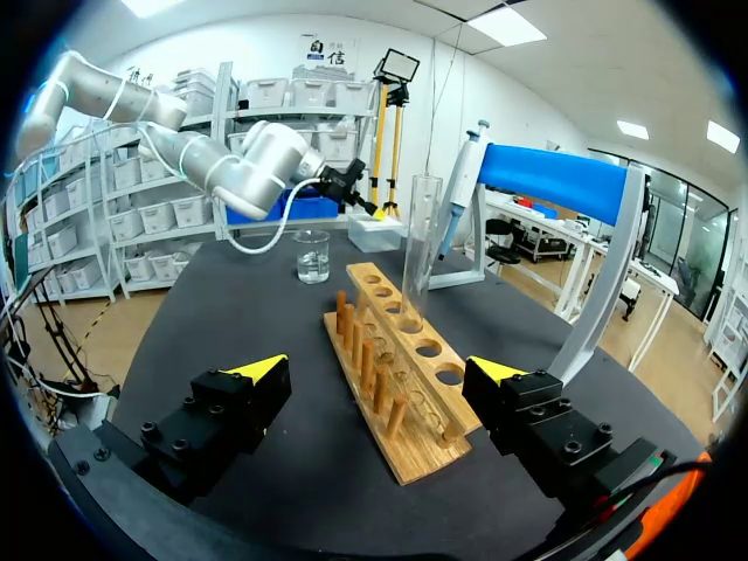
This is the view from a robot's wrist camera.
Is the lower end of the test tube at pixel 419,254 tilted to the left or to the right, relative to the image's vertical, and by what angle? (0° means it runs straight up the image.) to the left by 7 deg
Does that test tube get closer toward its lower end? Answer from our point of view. no
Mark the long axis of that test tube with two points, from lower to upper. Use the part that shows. 408,332 and 427,175
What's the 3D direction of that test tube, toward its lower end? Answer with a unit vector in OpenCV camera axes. (-0.02, 0.85, 0.53)
